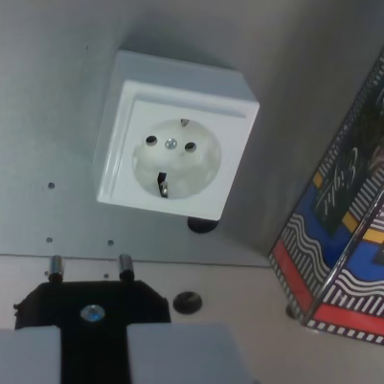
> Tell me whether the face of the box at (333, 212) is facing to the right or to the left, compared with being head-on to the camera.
To the left.
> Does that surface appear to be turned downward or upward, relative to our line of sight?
Upward.
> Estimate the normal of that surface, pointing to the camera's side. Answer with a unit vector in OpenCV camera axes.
(-0.91, -0.26, -0.33)
